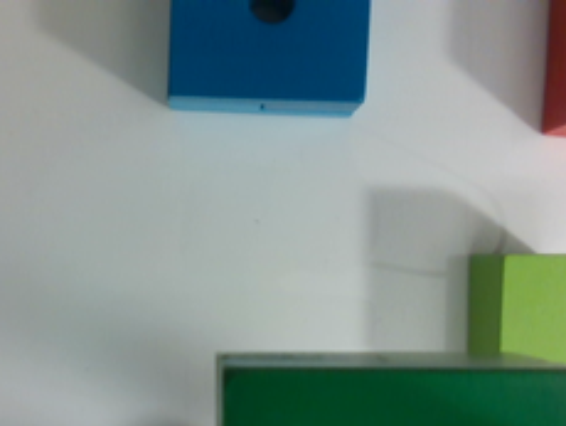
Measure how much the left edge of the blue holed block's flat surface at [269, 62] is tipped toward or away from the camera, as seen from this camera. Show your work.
Normal (right, down, forward): (0.10, -0.03, -0.99)
Result: 5 deg toward the camera

